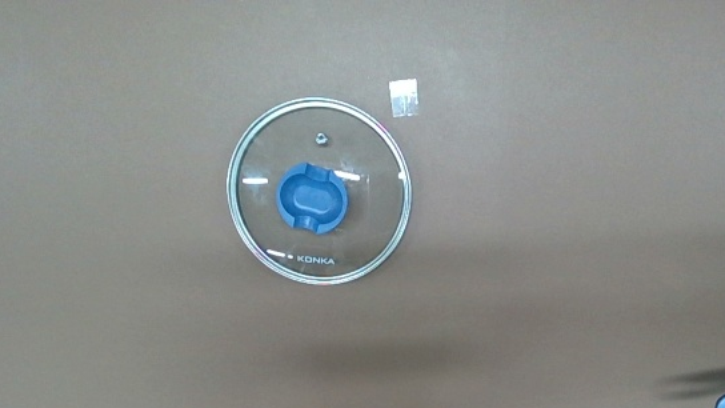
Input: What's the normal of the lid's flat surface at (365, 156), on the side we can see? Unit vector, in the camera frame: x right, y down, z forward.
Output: x=-0.04, y=0.09, z=-0.99
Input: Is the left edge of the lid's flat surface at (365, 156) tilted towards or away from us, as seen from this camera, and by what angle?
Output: 2° away
